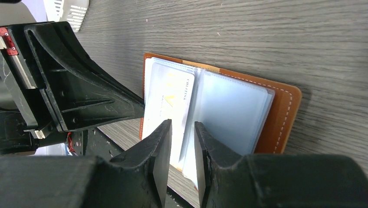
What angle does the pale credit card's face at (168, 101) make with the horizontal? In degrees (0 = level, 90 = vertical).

3°

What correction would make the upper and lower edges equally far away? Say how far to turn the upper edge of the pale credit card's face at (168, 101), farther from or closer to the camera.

turn it 6° farther from the camera

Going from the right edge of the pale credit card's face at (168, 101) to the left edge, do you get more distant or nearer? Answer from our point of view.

more distant

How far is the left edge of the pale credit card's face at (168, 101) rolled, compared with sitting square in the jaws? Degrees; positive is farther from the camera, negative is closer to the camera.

41

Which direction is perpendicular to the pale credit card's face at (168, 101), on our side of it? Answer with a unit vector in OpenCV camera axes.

x=-0.66, y=0.09, z=-0.75

